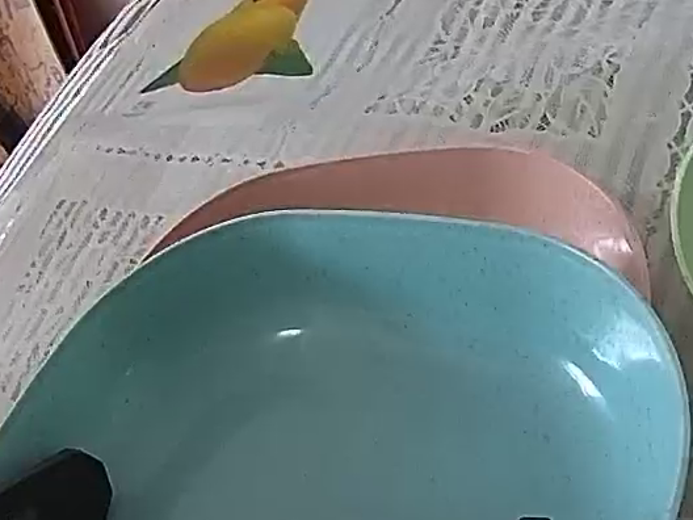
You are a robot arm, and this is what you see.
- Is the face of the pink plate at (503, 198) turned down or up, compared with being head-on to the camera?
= up
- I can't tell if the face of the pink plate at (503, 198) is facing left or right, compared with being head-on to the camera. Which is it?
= left
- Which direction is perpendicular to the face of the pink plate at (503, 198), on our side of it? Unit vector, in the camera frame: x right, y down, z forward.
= x=-0.52, y=-0.31, z=-0.79
